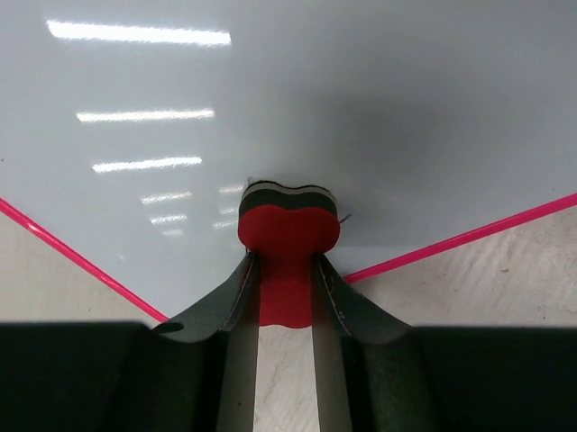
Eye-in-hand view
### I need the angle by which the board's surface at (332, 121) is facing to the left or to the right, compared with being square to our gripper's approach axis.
To the right by 1°.

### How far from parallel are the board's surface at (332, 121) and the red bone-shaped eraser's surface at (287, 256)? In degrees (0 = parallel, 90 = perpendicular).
7°.

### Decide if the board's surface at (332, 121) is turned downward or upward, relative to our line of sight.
Downward.

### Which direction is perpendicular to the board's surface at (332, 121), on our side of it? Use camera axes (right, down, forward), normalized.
x=0.01, y=0.56, z=-0.83

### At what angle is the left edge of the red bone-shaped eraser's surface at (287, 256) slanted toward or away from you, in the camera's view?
Toward me by 3°.

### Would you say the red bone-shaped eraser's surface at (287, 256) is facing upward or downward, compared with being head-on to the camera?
Downward.

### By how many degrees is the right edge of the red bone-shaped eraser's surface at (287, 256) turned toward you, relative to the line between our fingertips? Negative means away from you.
-3

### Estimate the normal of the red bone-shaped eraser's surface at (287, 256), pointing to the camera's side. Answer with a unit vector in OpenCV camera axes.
x=0.05, y=0.47, z=-0.88

